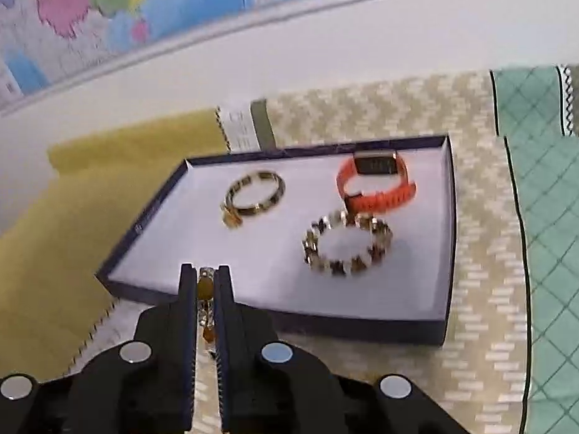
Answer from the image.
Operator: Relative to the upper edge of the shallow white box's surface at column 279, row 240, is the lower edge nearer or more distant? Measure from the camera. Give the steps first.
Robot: Normal (right, down, forward): x=-0.29, y=-0.70, z=-0.65
Result: Nearer.
